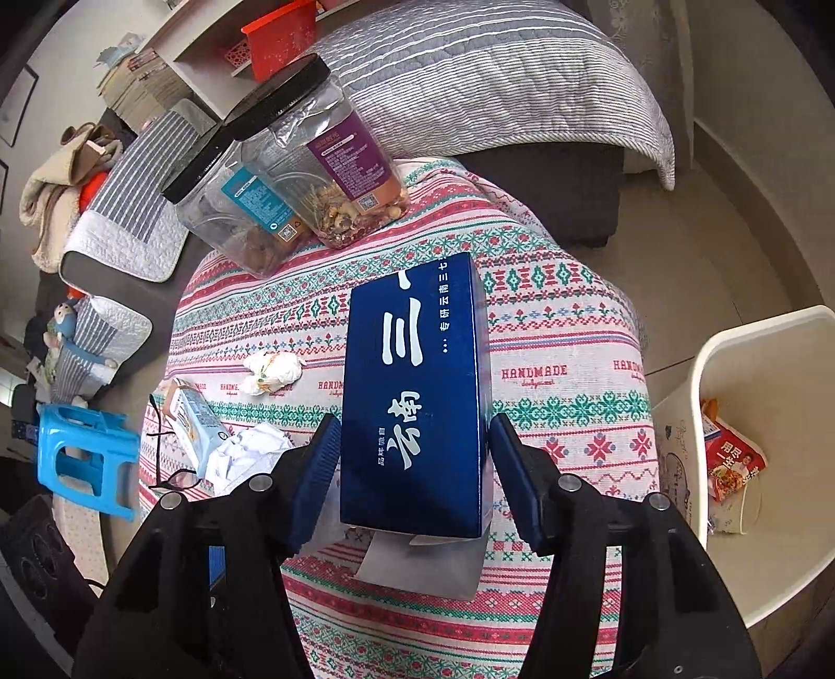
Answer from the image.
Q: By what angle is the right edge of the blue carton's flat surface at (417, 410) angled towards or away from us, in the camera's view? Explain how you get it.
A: Normal (right, down, forward): (-0.39, -0.35, -0.85)
Result: Towards by 23°.
